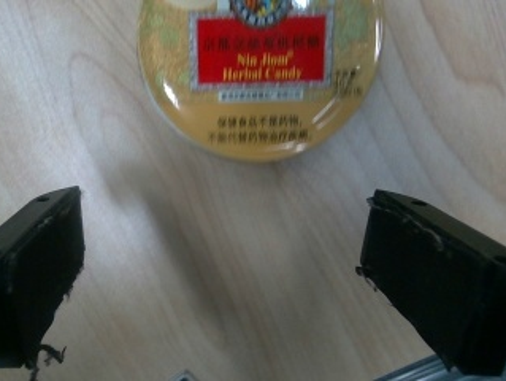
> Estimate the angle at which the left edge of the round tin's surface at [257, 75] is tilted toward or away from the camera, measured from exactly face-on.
toward by 12 degrees
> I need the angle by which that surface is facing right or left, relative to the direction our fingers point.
0 degrees
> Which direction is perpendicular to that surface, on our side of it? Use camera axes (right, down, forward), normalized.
(0.19, 0.20, -0.96)
